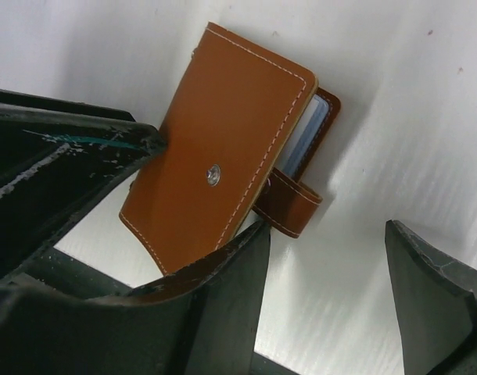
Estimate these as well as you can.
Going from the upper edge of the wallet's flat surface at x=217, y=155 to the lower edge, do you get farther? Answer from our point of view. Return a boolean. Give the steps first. Normal (right, down, forward): x=-0.75, y=-0.10, z=-0.66
Result: false
